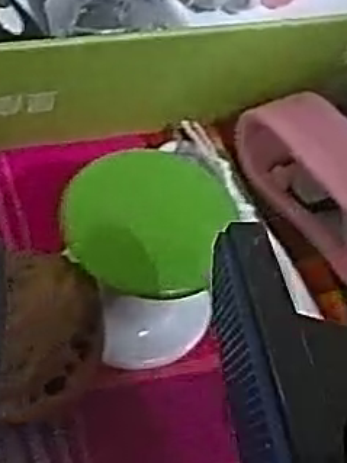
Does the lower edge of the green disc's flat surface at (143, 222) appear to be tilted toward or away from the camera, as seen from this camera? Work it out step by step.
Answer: Normal (right, down, forward): (0.21, -0.55, -0.81)
Result: toward
